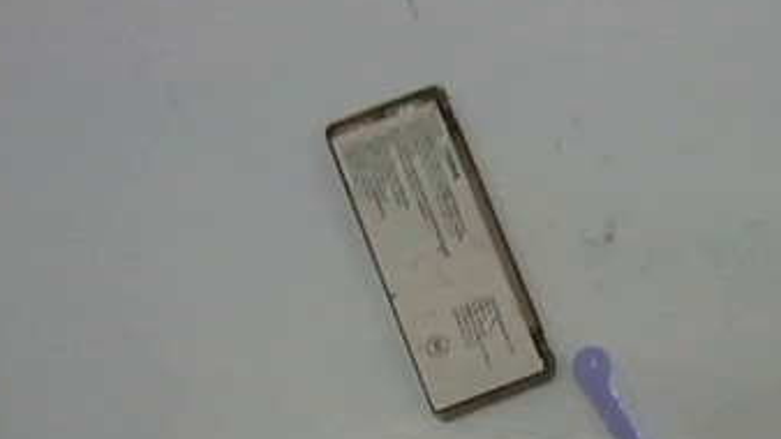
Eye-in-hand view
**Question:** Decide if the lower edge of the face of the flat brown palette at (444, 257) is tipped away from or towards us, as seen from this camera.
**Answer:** towards

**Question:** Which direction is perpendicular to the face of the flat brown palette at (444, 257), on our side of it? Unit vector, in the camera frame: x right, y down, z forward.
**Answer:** [-0.21, -0.43, -0.88]

